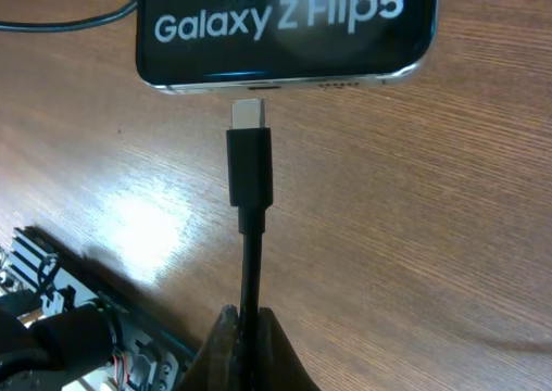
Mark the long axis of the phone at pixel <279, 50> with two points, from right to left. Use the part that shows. <433, 44> and <135, 56>
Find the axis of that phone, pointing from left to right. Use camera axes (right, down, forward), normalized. (0.96, 0.09, -0.25)
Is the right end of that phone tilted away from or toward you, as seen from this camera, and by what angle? 17 degrees toward me
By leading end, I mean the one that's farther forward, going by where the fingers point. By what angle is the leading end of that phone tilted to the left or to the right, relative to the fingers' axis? 71 degrees to the left
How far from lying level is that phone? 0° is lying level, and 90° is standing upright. 11 degrees
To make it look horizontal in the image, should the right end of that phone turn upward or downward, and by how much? turn it 2 degrees downward
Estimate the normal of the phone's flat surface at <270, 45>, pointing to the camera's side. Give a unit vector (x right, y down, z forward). (-0.26, 0.05, -0.96)
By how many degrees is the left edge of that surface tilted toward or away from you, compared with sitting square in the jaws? 19 degrees away from me
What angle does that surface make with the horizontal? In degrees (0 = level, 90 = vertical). 11 degrees
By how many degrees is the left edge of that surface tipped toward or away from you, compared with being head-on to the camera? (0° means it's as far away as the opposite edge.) 17 degrees away from me
